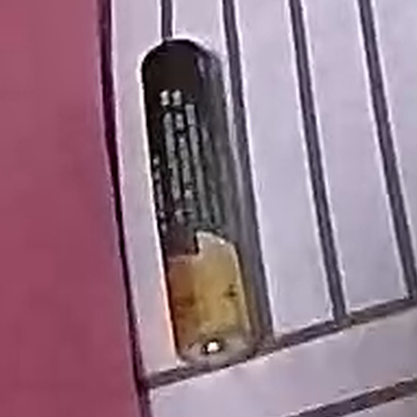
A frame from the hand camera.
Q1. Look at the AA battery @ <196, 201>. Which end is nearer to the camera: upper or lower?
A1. the lower end

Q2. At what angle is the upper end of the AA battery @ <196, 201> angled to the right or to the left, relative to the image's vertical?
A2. to the left by 7°

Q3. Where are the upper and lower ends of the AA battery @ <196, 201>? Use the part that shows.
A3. <179, 37> and <221, 364>

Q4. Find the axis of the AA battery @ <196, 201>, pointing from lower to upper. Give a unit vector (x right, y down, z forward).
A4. x=-0.11, y=-0.85, z=0.51

